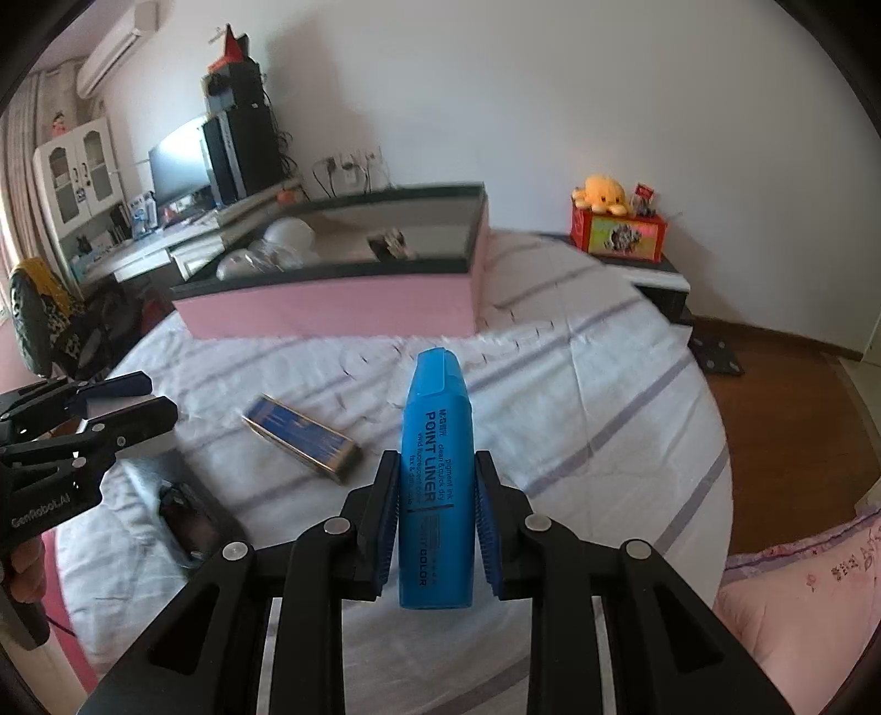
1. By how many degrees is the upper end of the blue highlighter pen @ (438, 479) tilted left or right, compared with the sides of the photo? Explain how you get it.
Ends: upper (439, 348); lower (436, 609)
Result: right by 1°
